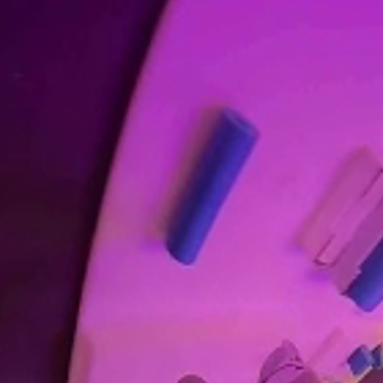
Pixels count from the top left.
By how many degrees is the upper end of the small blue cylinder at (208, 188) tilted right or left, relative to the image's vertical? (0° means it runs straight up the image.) 26° right
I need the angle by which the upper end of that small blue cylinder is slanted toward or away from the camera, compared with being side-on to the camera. 23° toward the camera
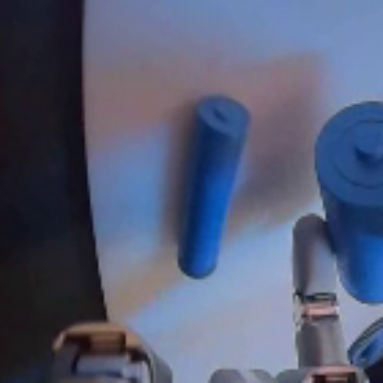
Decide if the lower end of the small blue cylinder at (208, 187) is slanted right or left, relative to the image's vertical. left
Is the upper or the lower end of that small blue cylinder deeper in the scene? the lower end
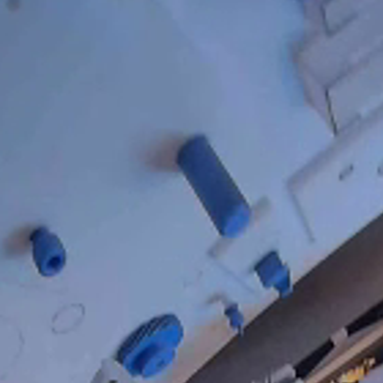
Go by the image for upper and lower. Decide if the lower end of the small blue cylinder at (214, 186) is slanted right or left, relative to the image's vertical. right
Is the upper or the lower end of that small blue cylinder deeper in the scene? the upper end
